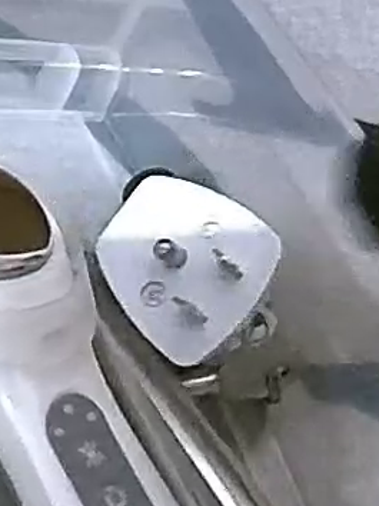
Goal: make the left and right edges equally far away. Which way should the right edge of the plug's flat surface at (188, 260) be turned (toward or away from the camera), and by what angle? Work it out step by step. Normal (right, down, forward): x=-0.03, y=0.11, z=-0.99
Result: turn it away from the camera by 2°
